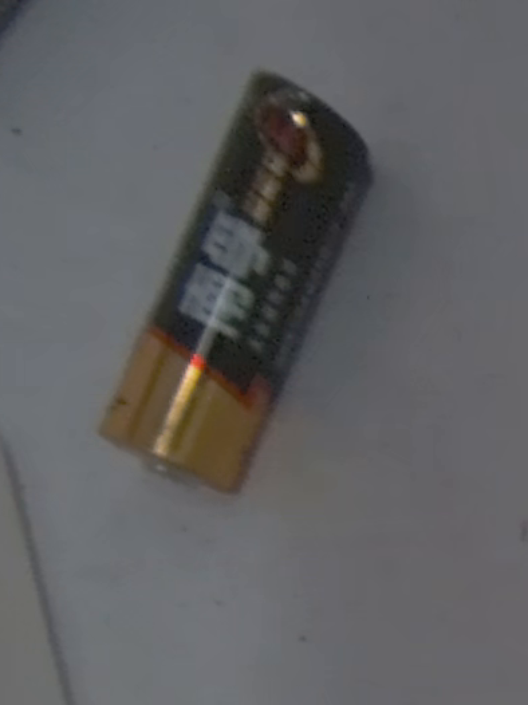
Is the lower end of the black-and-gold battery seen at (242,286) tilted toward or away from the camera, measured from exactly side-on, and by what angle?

10 degrees toward

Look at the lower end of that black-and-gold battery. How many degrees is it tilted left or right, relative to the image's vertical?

23 degrees left

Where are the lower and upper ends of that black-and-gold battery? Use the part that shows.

(165,468) and (320,100)

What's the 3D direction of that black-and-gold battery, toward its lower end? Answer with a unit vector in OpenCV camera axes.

(-0.43, 0.89, -0.14)

